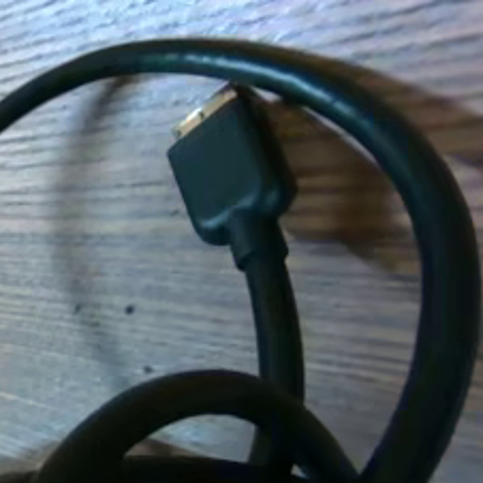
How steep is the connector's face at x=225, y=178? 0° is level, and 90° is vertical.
8 degrees

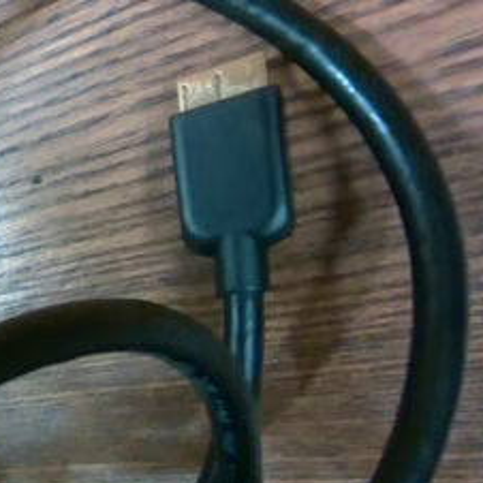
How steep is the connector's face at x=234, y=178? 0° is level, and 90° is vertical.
6 degrees

